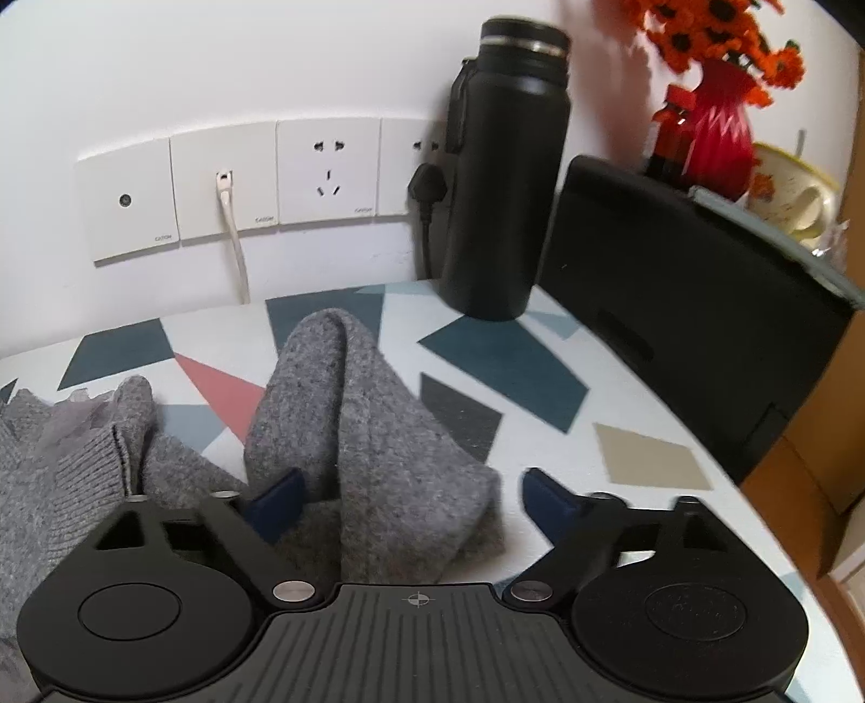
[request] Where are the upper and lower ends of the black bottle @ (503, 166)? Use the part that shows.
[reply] (522, 18) and (478, 317)
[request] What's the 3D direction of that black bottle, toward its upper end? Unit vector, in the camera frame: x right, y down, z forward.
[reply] (0.11, -0.81, -0.57)
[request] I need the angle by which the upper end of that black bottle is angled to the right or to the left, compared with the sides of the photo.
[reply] 9° right
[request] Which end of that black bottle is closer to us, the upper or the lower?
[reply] upper
